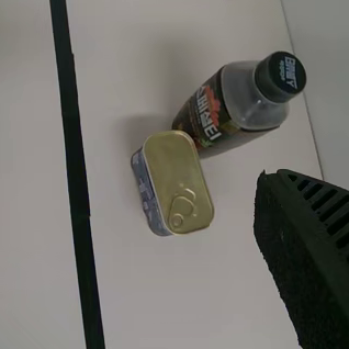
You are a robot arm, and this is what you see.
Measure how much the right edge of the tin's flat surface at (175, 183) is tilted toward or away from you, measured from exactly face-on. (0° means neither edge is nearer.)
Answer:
20 degrees away
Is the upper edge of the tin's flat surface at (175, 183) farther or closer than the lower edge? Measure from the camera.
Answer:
Farther
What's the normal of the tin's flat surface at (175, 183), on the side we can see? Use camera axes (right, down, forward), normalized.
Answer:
[0.34, -0.18, -0.92]
